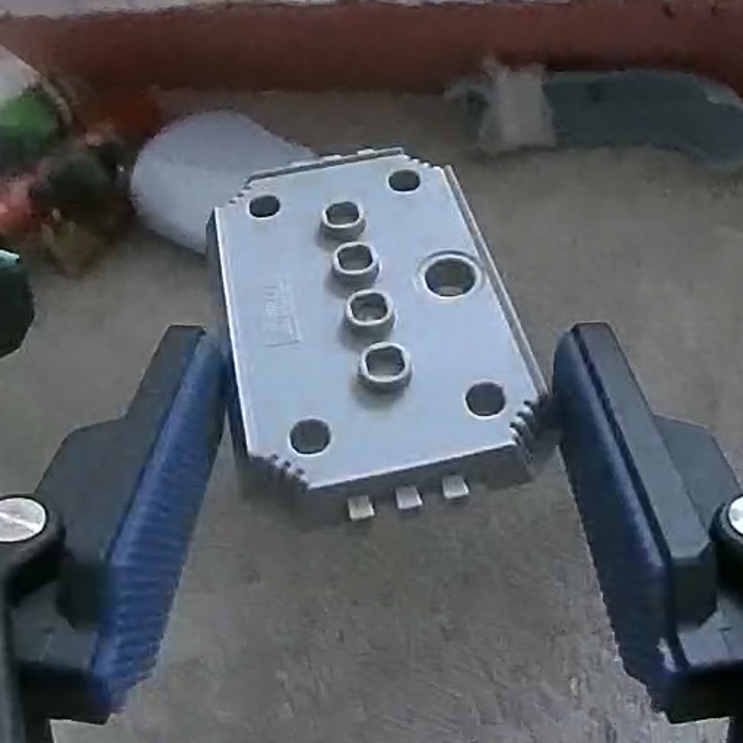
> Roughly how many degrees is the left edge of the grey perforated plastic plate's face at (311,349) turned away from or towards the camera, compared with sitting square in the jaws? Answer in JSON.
{"direction": "away", "degrees": 4}
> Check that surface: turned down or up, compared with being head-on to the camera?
up
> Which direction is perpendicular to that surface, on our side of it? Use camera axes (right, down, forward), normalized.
(-0.08, -0.60, -0.80)
